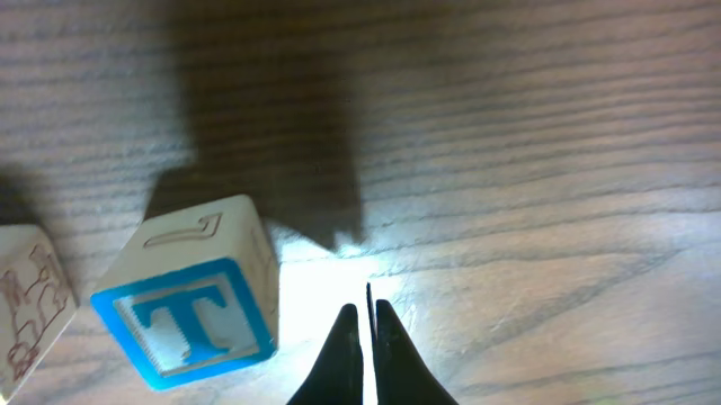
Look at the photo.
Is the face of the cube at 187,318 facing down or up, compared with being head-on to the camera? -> down
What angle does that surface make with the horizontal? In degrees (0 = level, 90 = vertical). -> 2 deg
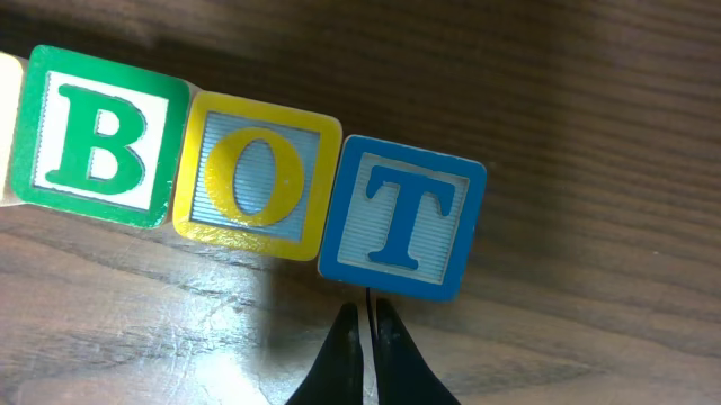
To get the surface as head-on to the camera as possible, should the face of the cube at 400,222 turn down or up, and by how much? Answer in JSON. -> {"turn": "up", "degrees": 10}
